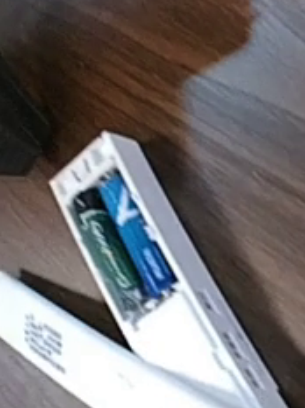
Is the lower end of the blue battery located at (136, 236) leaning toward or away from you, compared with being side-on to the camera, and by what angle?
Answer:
22° toward.
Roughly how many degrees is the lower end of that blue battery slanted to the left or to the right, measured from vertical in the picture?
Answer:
28° right.
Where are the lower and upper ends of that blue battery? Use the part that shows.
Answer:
(167, 293) and (106, 178)
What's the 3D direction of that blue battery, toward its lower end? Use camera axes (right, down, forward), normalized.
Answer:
x=0.45, y=0.80, z=-0.40
